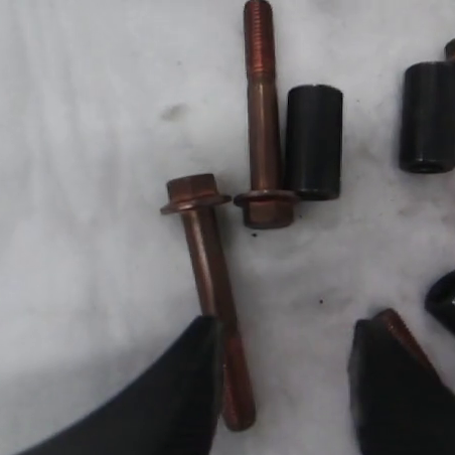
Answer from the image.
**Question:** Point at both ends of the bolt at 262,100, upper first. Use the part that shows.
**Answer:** 257,0 and 266,191

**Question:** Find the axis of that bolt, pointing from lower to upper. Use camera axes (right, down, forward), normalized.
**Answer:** (-0.03, -0.98, 0.19)

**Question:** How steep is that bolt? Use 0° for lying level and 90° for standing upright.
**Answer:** 4°

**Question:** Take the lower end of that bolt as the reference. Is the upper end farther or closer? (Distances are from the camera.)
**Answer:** farther

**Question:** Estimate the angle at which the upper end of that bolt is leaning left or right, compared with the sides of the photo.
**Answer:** left by 3°

